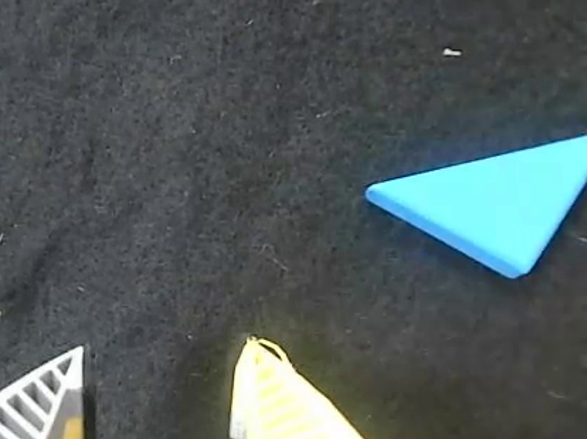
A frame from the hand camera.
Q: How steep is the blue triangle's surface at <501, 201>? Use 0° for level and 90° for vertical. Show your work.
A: Normal (right, down, forward): x=-0.04, y=-0.27, z=-0.96
Up: x=0.02, y=-0.26, z=-0.96
Result: 4°
